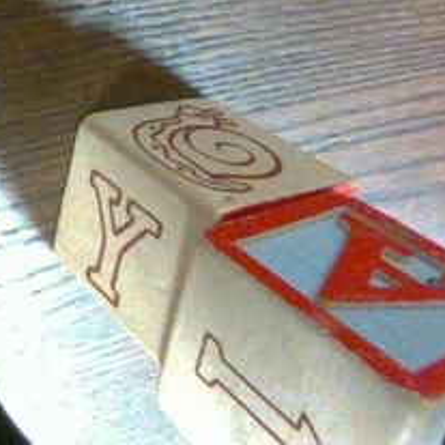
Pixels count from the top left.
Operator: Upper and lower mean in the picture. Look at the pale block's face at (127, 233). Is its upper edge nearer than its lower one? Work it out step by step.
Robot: Normal (right, down, forward): (-0.68, 0.18, -0.72)
Result: yes
